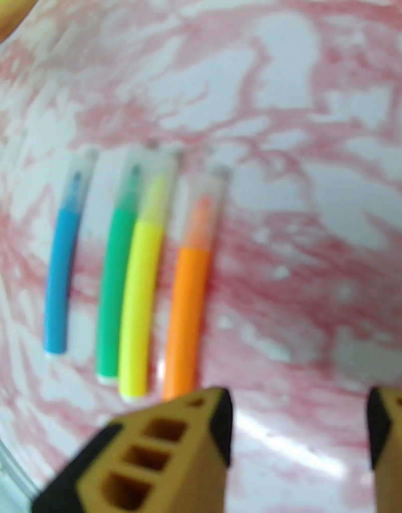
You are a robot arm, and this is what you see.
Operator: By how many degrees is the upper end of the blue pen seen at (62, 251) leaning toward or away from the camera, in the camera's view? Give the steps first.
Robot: Ends: upper (87, 148); lower (53, 355)
Axis, lower to upper (right, down, forward): x=0.17, y=-0.98, z=0.07
Result: 0°.
